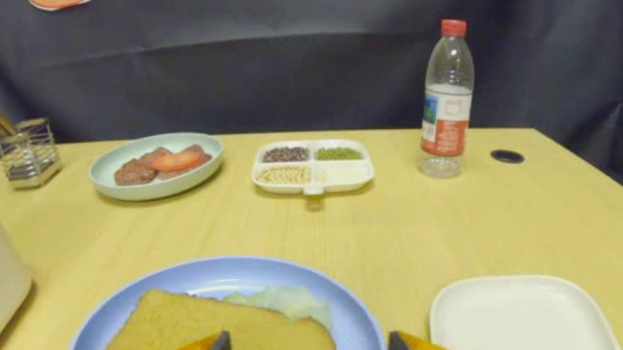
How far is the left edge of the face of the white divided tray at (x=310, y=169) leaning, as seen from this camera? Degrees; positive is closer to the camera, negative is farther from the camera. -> -3
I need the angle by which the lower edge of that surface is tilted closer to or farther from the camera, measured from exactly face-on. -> Closer by 65 deg
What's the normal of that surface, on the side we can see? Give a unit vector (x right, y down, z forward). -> (-0.02, -0.90, -0.44)
